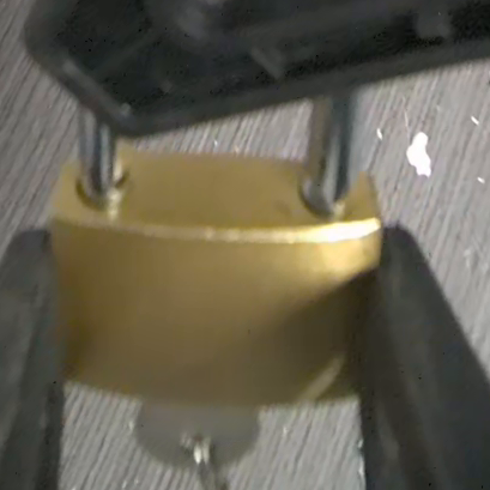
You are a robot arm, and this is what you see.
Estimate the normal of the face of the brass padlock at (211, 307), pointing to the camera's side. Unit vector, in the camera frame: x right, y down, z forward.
x=-0.01, y=0.71, z=-0.71
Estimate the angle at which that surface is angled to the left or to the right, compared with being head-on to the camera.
3 degrees left
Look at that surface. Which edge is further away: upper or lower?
lower
